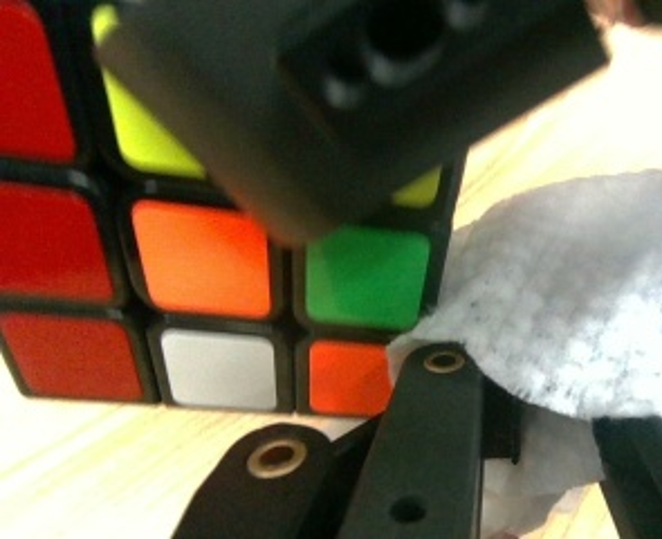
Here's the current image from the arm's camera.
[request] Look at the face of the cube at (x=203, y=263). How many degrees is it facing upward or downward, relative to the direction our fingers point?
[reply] Down by 18 degrees.
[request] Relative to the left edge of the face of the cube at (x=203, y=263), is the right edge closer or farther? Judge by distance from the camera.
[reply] Closer.
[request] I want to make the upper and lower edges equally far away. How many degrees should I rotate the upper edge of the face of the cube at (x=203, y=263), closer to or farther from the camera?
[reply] Turn it farther from the camera by 36 degrees.
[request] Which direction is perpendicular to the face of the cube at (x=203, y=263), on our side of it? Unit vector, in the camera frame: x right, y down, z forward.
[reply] x=-0.12, y=0.57, z=-0.81
